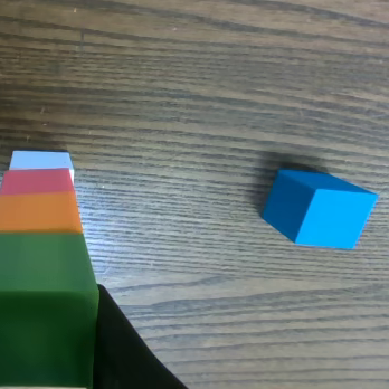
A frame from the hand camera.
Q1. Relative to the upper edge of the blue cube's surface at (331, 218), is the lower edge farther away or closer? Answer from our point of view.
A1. farther away

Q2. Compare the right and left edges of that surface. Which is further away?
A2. the right edge

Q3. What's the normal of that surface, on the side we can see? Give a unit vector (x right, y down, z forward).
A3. (0.34, 0.35, -0.87)

